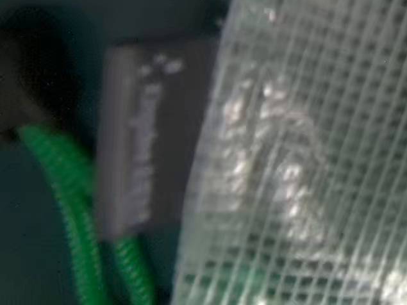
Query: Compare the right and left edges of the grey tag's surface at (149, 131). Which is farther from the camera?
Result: The left edge.
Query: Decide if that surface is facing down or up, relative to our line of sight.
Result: Down.
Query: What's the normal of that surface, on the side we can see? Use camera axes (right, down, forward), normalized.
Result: (-0.56, 0.52, -0.65)
